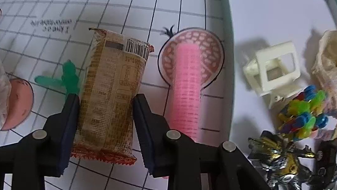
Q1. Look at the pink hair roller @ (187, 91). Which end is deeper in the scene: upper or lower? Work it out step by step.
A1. Ends: upper (187, 42); lower (183, 139)
Axis, lower to upper (right, down, forward): x=0.07, y=-0.95, z=0.32
Result: The upper end

